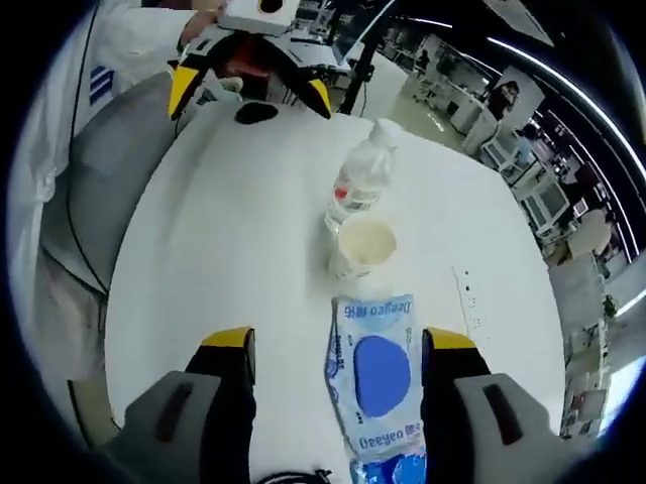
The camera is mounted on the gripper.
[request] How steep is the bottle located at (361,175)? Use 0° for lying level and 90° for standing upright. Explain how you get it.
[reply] Ends: upper (395,122); lower (328,229)
Axis, lower to upper (right, down, forward): x=0.34, y=-0.55, z=-0.77
Up: x=0.22, y=-0.49, z=-0.84
Result: 81 degrees
